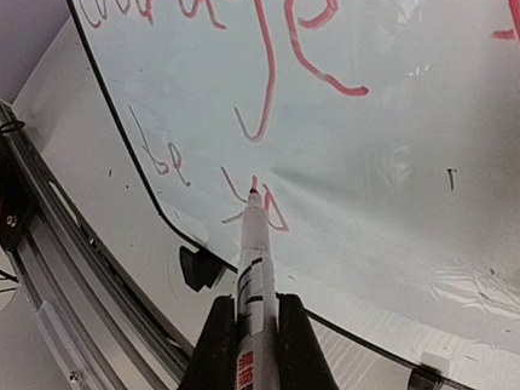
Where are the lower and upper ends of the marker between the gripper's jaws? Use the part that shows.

x=257, y=389 and x=256, y=189

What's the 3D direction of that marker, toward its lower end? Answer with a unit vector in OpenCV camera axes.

(0.01, 0.52, -0.85)

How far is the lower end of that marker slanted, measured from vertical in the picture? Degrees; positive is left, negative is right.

0

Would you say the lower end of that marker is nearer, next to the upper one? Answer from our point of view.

Yes

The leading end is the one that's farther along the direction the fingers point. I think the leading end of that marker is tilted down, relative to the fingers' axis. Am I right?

Yes

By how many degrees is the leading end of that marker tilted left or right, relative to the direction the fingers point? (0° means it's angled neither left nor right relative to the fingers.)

0 deg

